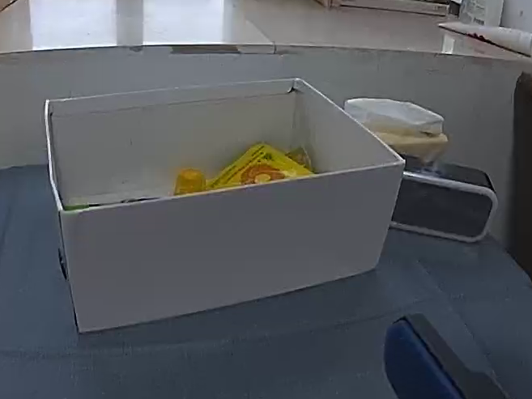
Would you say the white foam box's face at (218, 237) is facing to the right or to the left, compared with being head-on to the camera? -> right
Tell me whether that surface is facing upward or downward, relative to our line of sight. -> down
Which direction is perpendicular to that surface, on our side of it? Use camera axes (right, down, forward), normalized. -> x=0.41, y=0.53, z=-0.74
